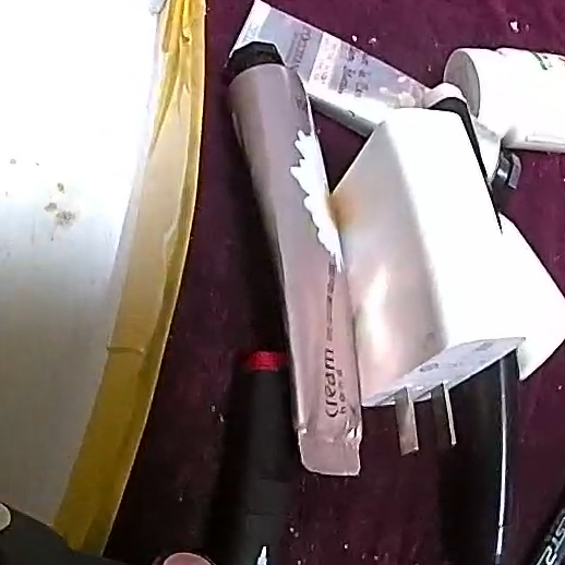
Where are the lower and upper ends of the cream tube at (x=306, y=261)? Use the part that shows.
(x=332, y=480) and (x=249, y=48)
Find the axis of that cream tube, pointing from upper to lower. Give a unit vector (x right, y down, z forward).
x=0.19, y=0.96, z=-0.22
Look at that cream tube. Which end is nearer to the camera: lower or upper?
the lower end
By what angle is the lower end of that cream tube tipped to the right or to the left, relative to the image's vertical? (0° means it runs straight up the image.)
to the right by 11 deg
